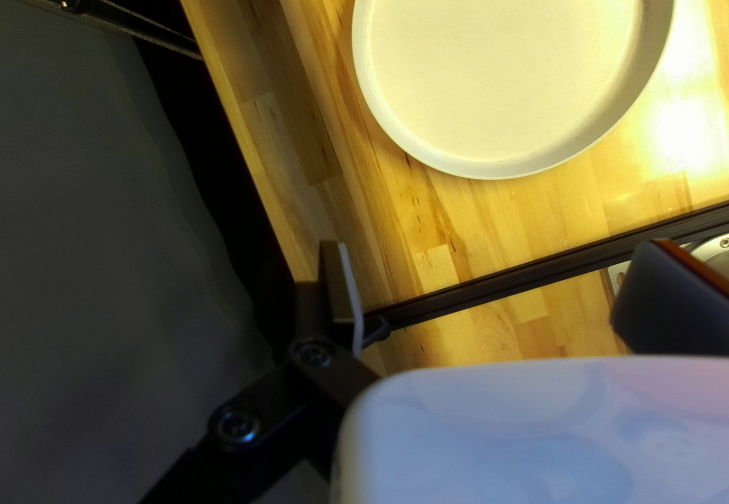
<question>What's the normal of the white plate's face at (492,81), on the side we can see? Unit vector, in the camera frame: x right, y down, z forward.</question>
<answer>[0.02, 0.25, -0.97]</answer>
